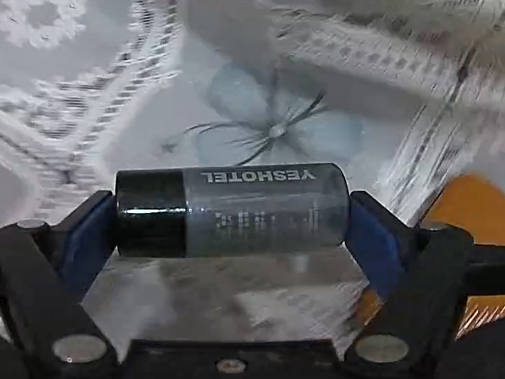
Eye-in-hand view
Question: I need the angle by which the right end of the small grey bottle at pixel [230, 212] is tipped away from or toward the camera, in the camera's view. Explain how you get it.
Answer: Ends: right [350, 204]; left [110, 215]
Axis, left to right (right, down, forward): (0.99, -0.05, 0.11)
Result: Away from the camera by 4°.

